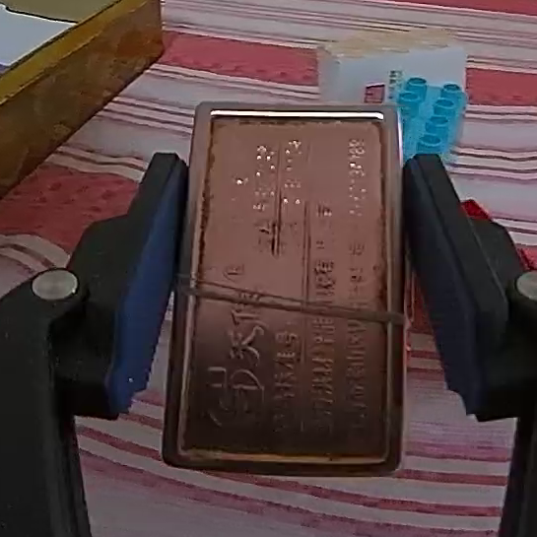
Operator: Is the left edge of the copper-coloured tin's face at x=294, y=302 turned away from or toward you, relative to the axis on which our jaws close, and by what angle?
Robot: Away from me by 2 deg
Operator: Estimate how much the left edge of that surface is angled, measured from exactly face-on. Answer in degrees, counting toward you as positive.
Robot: -2
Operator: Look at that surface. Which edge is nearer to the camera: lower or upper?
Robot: The lower edge
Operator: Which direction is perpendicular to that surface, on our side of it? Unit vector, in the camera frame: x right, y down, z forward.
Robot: [-0.07, -0.28, -0.96]
